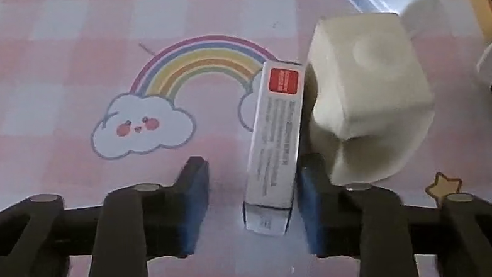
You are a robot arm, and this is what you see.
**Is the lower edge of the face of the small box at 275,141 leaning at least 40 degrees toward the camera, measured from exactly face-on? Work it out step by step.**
Normal (right, down, forward): x=-0.03, y=-0.44, z=-0.90
Result: No.

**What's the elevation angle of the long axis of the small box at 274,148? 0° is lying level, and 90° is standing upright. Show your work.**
Ends: lower 268,235; upper 280,61
Axis, upper to lower (right, down, forward): x=-0.09, y=0.90, z=-0.42
Up: x=-0.01, y=-0.45, z=-0.89
Result: 2 degrees.

